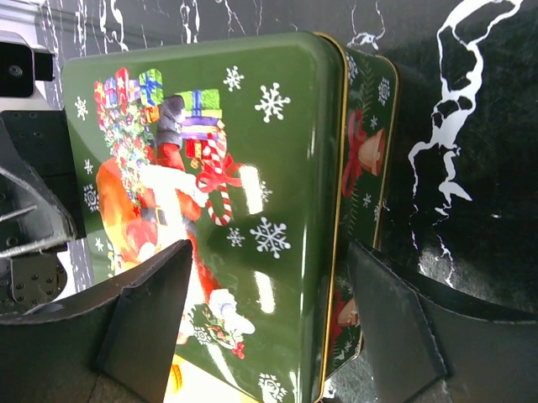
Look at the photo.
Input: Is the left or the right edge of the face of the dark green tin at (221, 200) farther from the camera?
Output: left
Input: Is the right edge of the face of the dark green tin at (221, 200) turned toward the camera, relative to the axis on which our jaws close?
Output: yes
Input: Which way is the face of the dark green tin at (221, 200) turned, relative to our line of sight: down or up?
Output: down
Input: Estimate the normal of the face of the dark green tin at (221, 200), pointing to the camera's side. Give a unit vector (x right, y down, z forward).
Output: (-0.59, 0.21, -0.78)
